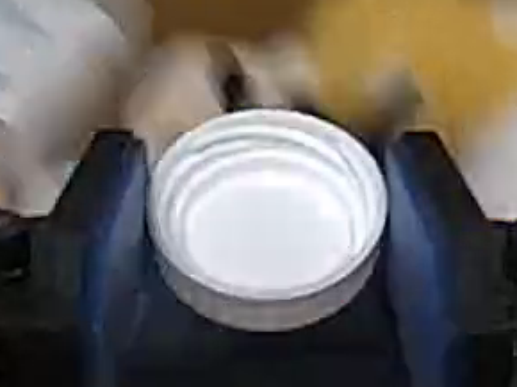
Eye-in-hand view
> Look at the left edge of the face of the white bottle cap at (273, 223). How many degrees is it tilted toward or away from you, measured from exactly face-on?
1° away.
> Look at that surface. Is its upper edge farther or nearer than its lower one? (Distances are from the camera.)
Farther.
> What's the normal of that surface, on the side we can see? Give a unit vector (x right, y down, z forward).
(-0.02, -0.53, -0.85)
